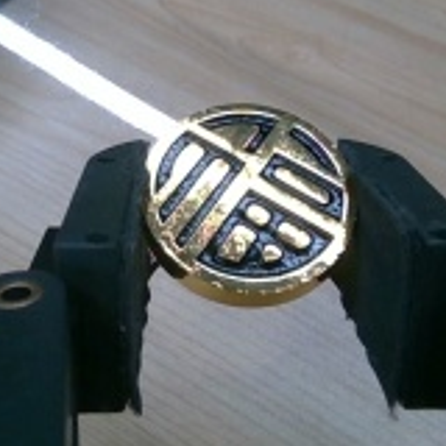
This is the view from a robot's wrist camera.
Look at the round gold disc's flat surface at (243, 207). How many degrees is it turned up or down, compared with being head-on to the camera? up by 27 deg
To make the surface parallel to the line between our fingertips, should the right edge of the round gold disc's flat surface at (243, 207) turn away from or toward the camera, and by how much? turn it away from the camera by 4 deg
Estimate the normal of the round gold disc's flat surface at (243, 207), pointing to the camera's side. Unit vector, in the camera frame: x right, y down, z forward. [-0.01, -0.43, -0.90]
